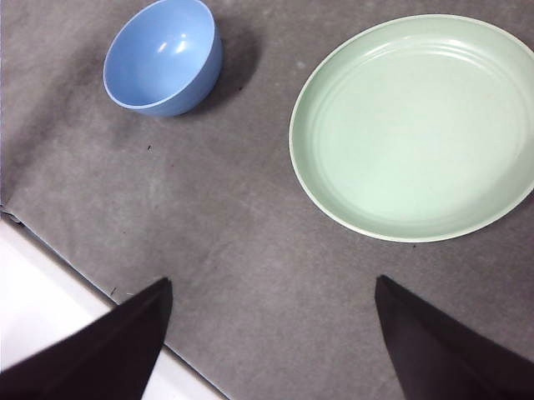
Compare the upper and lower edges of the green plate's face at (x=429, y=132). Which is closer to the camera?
the lower edge
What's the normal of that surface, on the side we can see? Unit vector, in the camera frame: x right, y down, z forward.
(-0.36, -0.30, -0.89)
